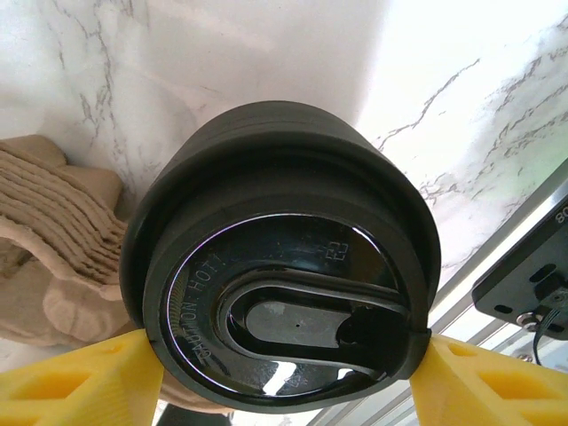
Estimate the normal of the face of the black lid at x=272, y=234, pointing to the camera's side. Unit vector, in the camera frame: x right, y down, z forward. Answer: (0.03, 0.44, -0.90)
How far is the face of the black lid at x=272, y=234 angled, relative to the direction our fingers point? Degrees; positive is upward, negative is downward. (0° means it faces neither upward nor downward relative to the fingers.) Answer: -1
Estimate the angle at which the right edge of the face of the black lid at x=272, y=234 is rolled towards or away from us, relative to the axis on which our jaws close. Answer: 2° away.
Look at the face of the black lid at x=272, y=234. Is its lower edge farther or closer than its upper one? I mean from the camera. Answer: Farther.
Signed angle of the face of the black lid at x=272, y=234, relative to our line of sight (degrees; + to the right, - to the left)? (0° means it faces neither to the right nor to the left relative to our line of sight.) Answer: 0
